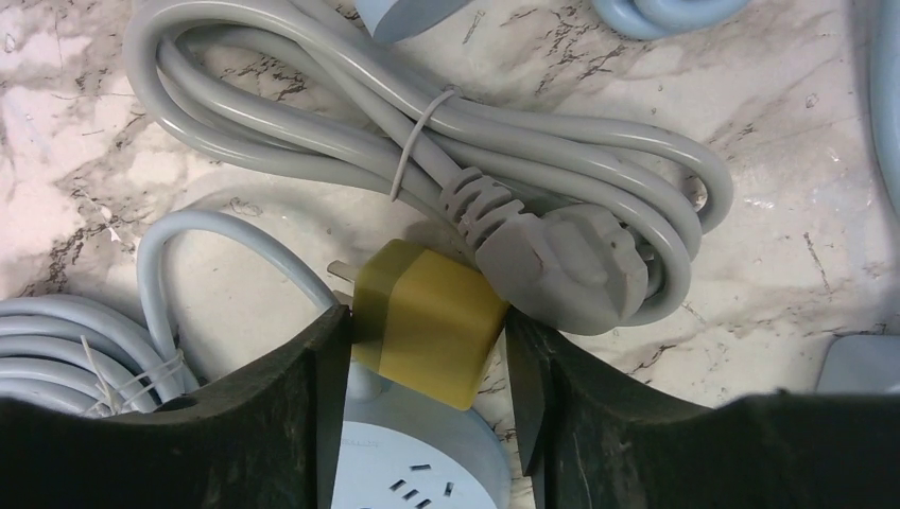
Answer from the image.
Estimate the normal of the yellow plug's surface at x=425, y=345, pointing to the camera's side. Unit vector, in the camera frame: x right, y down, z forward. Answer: x=-0.28, y=0.39, z=-0.88
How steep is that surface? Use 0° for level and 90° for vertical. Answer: 7 deg
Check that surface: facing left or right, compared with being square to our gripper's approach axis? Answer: left
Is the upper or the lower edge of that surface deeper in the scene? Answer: the lower edge
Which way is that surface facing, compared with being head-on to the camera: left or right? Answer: left
